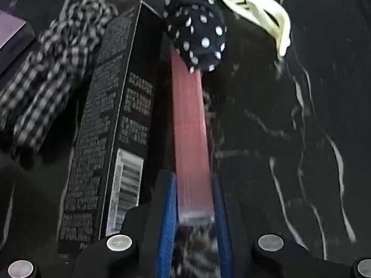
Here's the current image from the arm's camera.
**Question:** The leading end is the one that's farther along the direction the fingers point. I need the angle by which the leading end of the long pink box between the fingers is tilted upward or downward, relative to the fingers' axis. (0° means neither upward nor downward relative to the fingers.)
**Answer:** Up by 41 deg

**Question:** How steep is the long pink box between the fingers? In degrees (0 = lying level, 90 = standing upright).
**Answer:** 2 deg

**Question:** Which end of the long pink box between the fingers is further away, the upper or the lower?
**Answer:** Upper

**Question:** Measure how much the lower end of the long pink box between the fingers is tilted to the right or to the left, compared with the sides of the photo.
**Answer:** Right by 4 deg

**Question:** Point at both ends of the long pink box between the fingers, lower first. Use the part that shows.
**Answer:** (196, 223) and (183, 48)

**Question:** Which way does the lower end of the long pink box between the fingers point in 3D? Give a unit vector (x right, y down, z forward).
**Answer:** [0.06, 0.90, -0.43]

